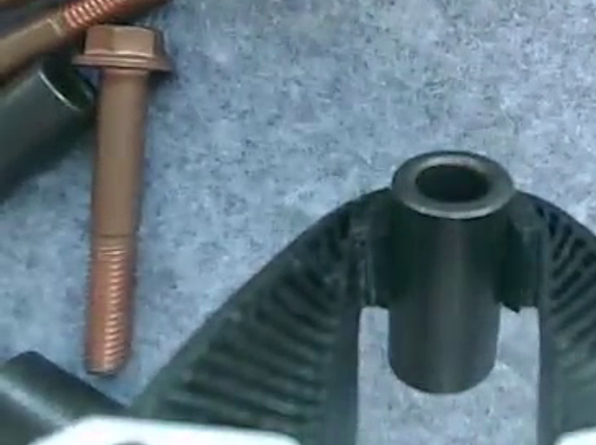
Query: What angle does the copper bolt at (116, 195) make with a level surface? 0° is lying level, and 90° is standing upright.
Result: 2 degrees
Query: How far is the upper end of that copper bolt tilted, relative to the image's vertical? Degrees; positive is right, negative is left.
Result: 3
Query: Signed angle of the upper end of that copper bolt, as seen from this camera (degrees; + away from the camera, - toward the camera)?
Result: -7
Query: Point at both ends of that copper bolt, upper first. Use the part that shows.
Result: (127, 26) and (106, 374)
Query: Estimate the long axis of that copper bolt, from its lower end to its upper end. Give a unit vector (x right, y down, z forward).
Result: x=0.02, y=-0.99, z=-0.16
